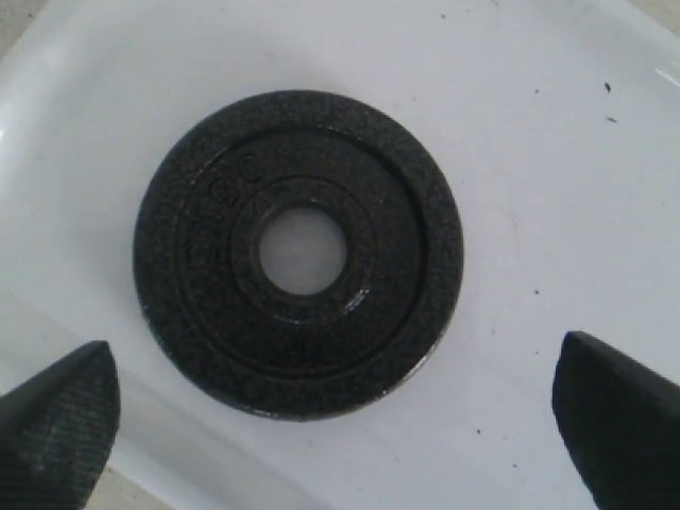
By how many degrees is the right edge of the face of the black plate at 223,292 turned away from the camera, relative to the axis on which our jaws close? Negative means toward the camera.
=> 3
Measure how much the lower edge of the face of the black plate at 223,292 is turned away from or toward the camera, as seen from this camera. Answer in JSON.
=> {"direction": "none", "degrees": 0}
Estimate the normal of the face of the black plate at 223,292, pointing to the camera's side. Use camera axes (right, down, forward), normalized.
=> x=0.07, y=-0.07, z=-1.00
